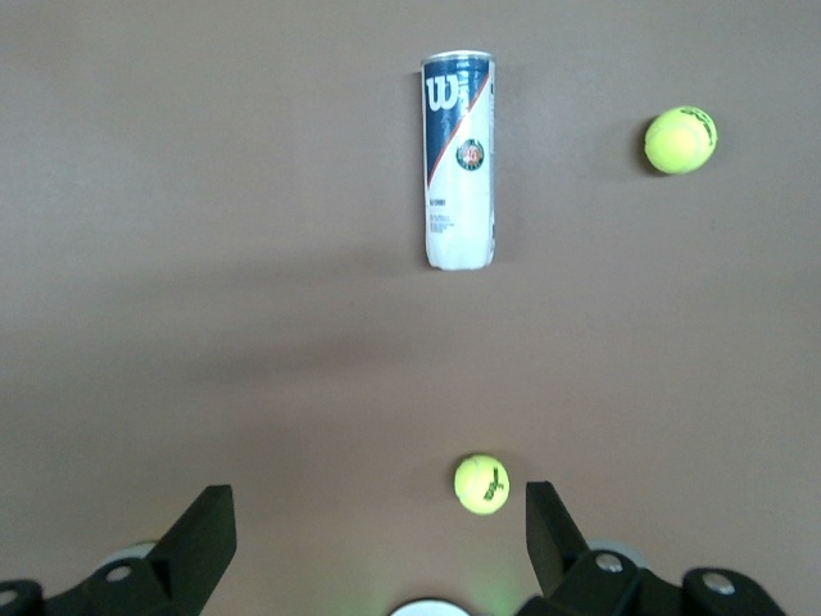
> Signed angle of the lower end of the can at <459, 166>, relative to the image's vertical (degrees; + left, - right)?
0
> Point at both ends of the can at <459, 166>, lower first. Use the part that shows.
<459, 269> and <458, 51>
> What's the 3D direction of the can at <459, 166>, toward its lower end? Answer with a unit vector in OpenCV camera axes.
x=0.03, y=0.97, z=0.25
